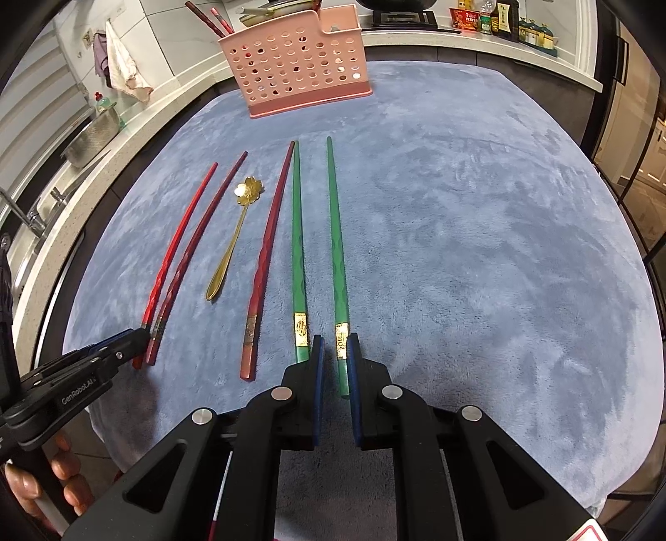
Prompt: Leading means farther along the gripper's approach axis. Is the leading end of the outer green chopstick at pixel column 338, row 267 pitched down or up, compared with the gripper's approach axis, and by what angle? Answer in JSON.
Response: {"direction": "up", "degrees": 45}

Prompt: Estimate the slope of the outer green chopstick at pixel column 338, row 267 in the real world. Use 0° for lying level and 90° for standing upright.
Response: 0 degrees

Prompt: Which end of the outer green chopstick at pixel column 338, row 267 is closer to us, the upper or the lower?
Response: The lower end

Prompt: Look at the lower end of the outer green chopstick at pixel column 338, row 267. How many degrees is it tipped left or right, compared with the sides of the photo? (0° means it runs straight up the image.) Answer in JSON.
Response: {"direction": "right", "degrees": 3}

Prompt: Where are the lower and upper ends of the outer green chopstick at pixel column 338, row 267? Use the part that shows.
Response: column 345, row 397 and column 330, row 136

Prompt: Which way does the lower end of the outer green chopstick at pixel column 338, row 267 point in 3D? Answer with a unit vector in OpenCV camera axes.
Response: x=0.04, y=0.85, z=-0.53

